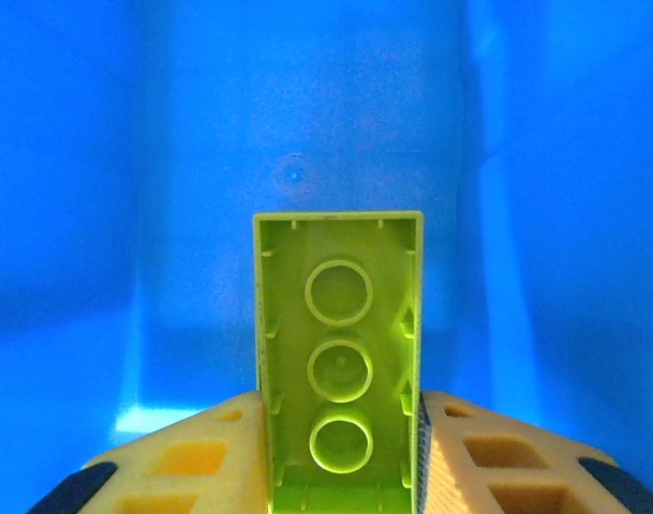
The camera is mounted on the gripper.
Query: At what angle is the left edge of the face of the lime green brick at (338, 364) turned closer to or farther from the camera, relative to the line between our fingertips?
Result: 1 degree farther
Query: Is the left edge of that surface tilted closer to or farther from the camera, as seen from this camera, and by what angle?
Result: 2 degrees farther
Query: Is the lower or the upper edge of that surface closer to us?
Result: upper
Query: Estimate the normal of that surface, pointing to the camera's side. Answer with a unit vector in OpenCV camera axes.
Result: [-0.06, 0.11, -0.99]
